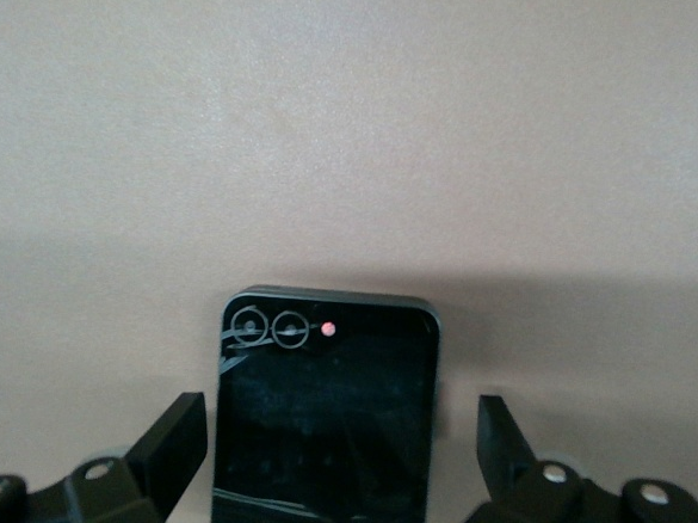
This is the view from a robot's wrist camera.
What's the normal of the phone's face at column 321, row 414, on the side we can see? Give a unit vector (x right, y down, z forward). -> [-0.08, 0.09, -0.99]
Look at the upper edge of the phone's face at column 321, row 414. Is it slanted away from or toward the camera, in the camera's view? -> Toward.
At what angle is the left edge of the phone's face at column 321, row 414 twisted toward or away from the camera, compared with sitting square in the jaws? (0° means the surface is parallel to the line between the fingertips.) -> Away by 1°.
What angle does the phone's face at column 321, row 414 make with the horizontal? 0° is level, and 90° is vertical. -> 1°.
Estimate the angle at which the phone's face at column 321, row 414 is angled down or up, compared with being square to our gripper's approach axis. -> Up by 5°.
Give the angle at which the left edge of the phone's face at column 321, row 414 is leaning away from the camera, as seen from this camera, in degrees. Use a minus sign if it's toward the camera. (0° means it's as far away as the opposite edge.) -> 8
